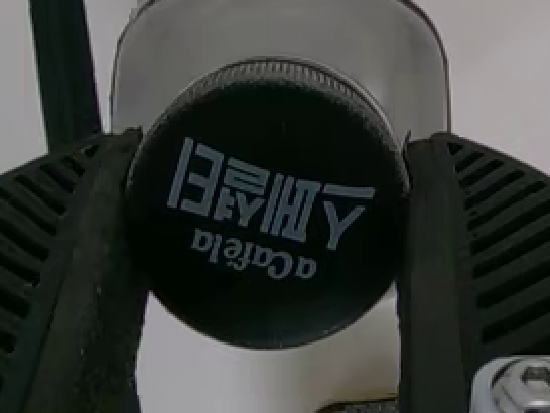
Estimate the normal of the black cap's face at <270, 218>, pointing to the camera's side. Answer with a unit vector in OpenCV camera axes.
(-0.08, 0.28, -0.96)
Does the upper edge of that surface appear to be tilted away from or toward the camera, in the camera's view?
toward
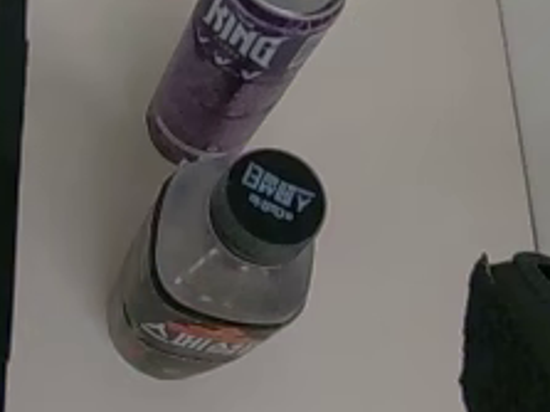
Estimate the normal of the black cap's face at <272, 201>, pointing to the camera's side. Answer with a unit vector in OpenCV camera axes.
(0.31, -0.36, -0.88)
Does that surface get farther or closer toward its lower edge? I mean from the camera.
closer
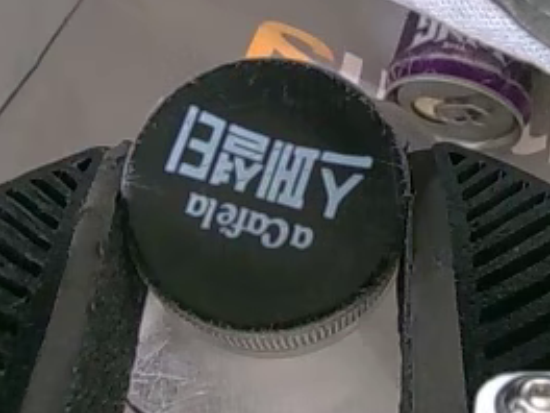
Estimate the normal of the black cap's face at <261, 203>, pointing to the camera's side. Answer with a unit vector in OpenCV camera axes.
(-0.12, -0.17, -0.98)
